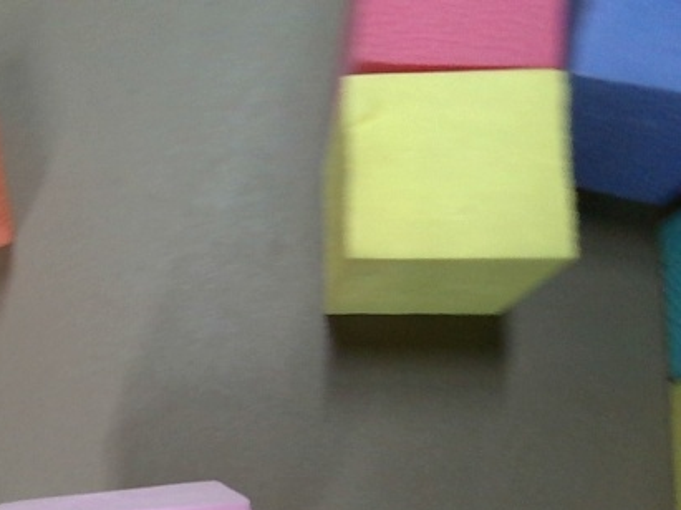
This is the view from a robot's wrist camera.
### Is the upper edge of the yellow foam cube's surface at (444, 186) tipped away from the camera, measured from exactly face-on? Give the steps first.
Normal (right, down, forward): [0.15, -0.35, -0.93]
Result: Yes.

